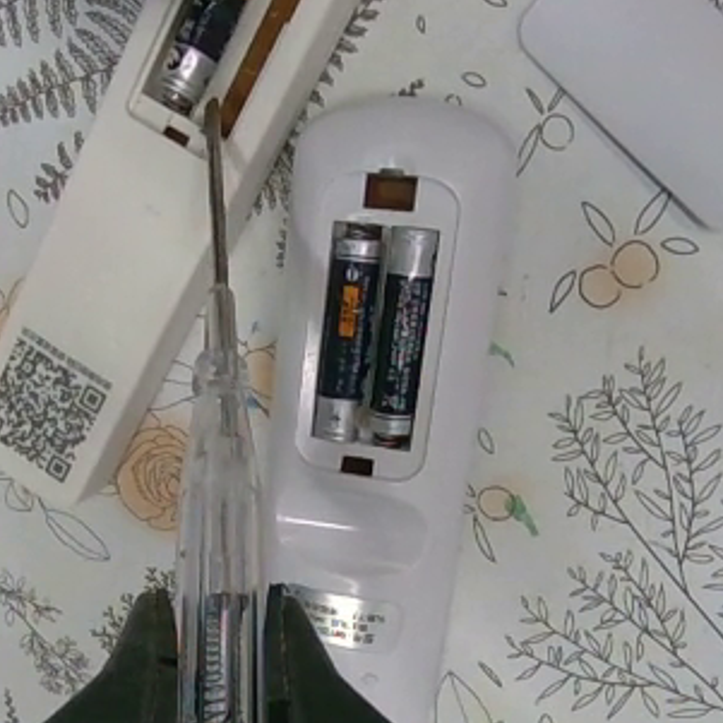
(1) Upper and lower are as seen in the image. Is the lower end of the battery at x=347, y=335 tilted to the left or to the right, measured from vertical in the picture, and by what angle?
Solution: to the left by 7°
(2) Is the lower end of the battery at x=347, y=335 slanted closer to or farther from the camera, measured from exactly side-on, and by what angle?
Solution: farther from the camera by 7°
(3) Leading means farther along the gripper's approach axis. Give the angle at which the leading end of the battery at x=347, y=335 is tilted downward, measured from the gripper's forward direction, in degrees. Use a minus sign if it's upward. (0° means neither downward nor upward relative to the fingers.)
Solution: -57
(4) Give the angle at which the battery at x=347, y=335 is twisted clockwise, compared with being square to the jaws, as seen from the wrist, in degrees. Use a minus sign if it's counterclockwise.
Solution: 7
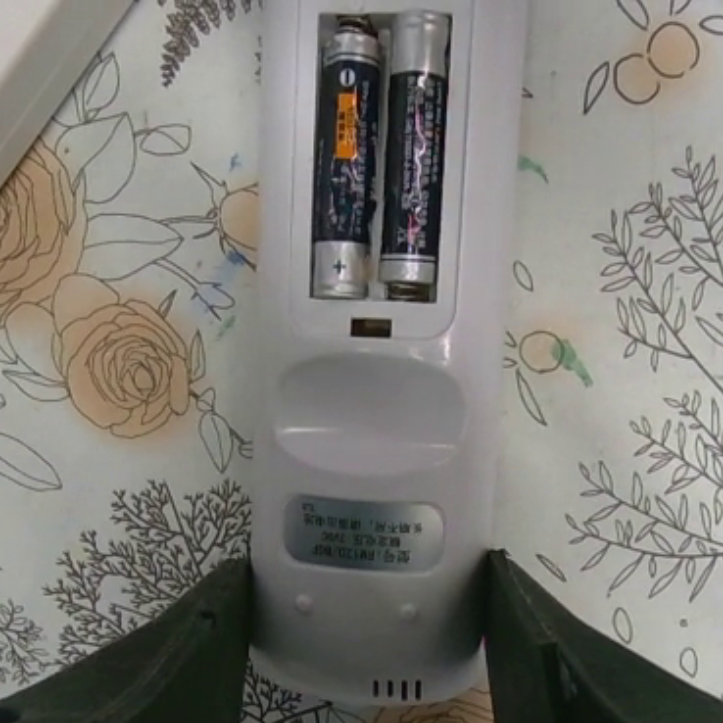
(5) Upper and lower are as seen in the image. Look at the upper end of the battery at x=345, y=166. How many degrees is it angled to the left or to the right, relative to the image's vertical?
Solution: to the right by 4°
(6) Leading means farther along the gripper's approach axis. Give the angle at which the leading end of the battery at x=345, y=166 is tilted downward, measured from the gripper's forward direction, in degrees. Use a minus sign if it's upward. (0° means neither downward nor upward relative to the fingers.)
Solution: -49
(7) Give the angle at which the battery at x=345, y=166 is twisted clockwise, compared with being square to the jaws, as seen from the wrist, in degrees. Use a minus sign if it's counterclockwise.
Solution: 6
